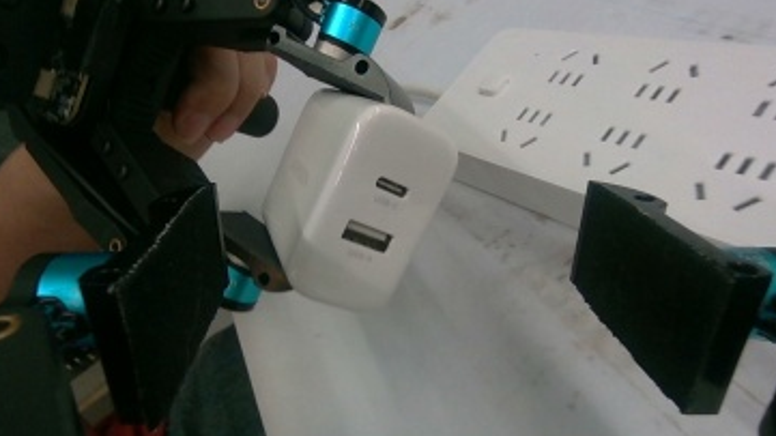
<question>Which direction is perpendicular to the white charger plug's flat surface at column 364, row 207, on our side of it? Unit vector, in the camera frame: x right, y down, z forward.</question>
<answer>[0.06, 0.30, -0.95]</answer>
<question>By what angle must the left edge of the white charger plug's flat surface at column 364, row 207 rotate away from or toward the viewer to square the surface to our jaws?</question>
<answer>0°</answer>
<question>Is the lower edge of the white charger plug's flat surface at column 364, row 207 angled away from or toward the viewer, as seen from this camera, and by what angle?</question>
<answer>16° away from the viewer</answer>
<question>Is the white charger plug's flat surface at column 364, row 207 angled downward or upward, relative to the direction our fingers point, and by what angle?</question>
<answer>1° downward</answer>
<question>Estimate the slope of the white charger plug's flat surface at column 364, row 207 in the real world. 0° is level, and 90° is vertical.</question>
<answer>63°</answer>
